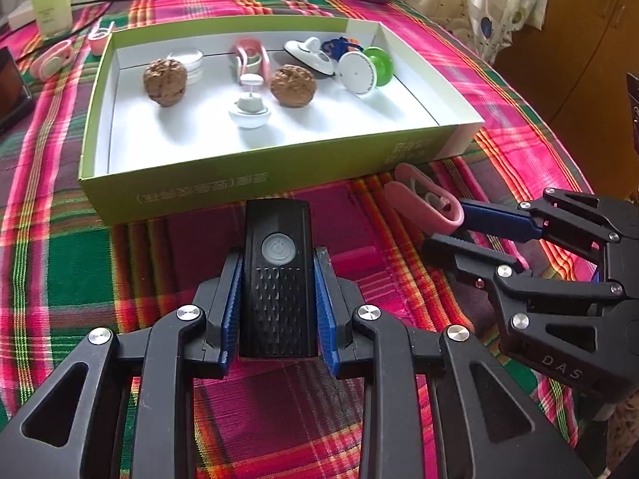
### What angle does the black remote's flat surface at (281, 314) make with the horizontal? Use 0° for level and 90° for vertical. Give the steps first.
Normal (right, down, forward): [0.15, -0.26, -0.95]
Up: [0.25, -0.43, -0.87]
Result: 12 degrees.

